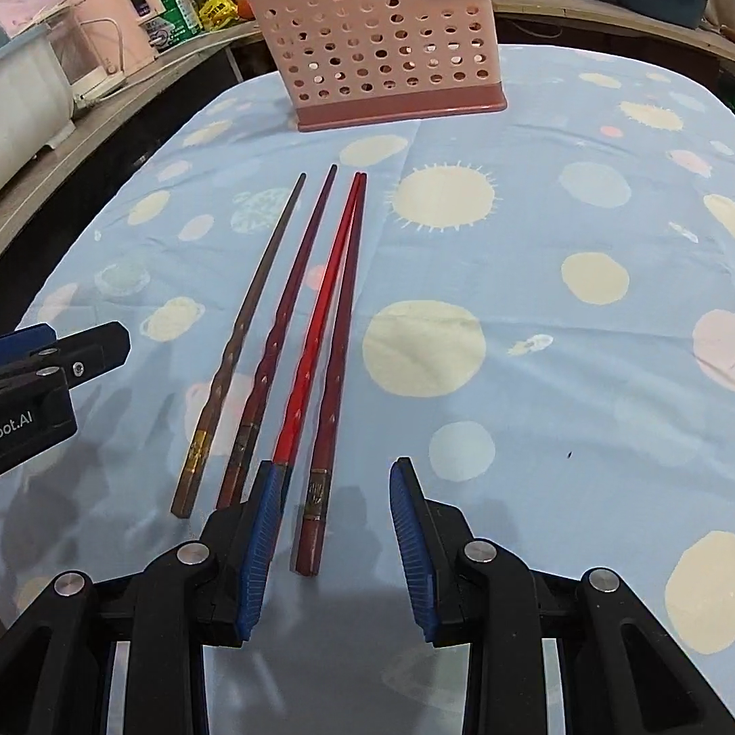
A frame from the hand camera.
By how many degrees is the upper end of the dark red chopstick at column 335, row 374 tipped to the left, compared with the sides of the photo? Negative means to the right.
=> -8
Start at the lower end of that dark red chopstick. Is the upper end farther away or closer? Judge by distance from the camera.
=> Farther away.
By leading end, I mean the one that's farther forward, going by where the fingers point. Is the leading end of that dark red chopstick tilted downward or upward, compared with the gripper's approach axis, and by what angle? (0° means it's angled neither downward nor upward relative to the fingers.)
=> Up by 43°.
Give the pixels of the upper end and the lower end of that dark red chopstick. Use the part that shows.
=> column 364, row 173 and column 305, row 575
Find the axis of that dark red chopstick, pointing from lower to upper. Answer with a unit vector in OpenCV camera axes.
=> [0.08, -0.84, 0.54]
